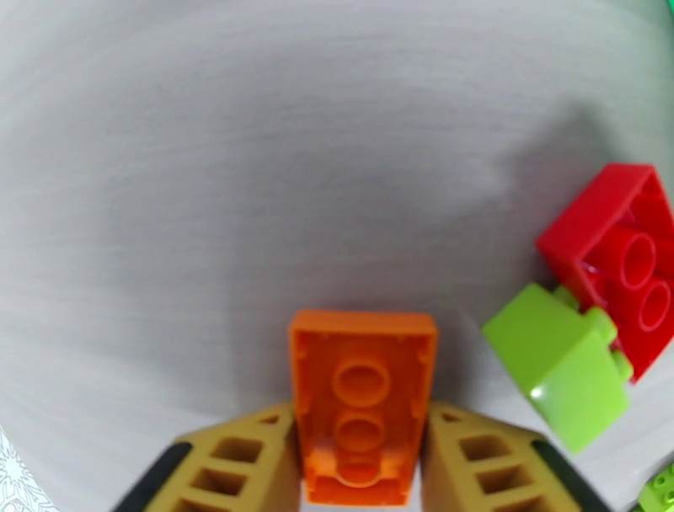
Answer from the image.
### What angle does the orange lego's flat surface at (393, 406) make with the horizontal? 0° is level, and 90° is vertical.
5°.

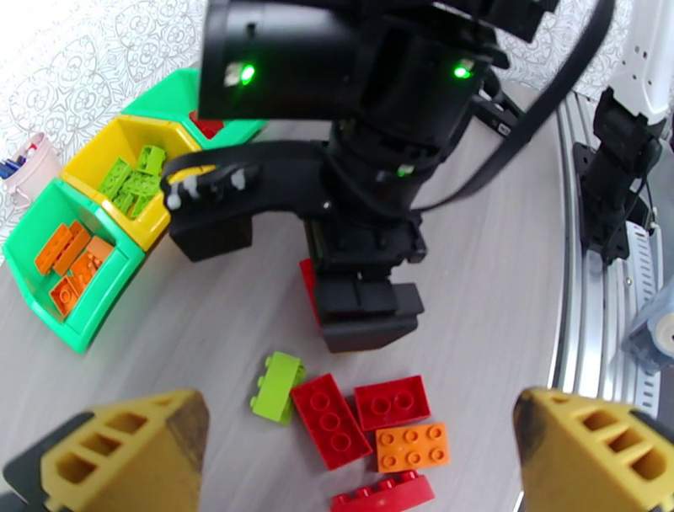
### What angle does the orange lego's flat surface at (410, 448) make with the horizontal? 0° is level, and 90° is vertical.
2°.

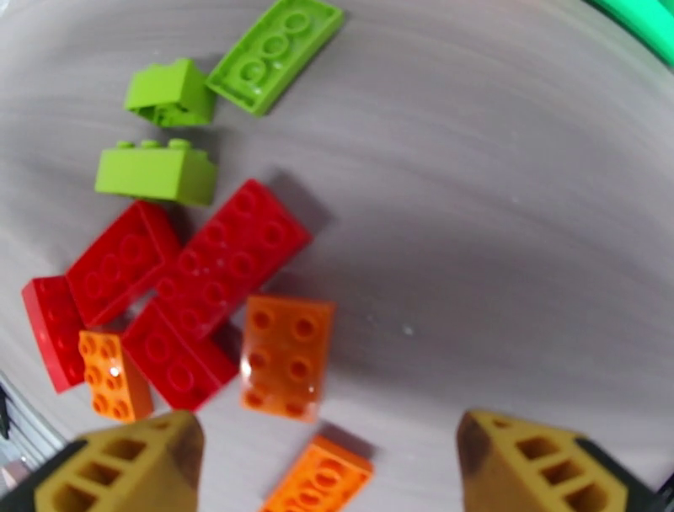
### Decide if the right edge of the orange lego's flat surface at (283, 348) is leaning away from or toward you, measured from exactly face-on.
Toward.

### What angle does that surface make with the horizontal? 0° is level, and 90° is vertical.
3°.

